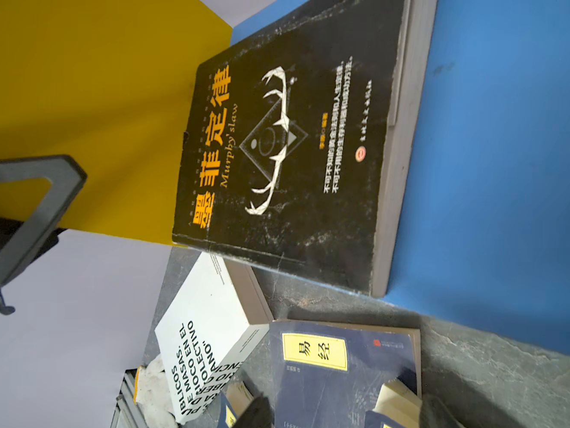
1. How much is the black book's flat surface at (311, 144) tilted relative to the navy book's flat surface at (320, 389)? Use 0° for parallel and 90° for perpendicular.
2 degrees
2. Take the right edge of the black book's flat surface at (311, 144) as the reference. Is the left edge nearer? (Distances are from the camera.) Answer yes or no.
no
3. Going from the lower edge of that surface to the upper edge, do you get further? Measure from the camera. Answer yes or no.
yes
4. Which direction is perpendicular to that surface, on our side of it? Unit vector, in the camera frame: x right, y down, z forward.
[-0.75, -0.16, -0.64]
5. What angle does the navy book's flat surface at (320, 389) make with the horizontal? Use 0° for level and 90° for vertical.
4 degrees
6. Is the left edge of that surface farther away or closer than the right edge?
farther away
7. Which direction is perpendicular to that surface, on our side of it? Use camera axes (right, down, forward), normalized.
[-0.73, -0.17, -0.67]
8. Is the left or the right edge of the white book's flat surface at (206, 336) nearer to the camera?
right
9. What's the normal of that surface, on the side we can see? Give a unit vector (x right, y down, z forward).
[-0.74, -0.20, -0.65]
